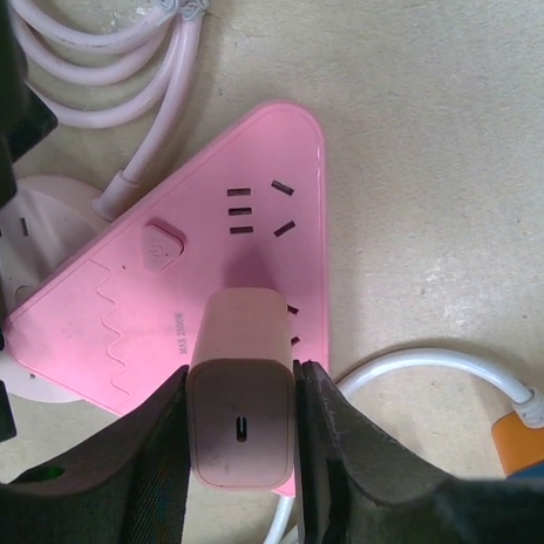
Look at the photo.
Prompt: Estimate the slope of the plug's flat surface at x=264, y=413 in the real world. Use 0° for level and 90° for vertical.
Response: 17 deg

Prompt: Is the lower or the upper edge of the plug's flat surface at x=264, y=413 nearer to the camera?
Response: the upper edge

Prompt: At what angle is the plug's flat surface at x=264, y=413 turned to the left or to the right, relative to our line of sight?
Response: to the right by 2 deg

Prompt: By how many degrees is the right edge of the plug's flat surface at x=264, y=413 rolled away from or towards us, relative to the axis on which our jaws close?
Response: away from us by 2 deg

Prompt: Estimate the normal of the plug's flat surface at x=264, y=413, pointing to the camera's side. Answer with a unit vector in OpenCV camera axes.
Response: [0.04, 0.23, -0.97]

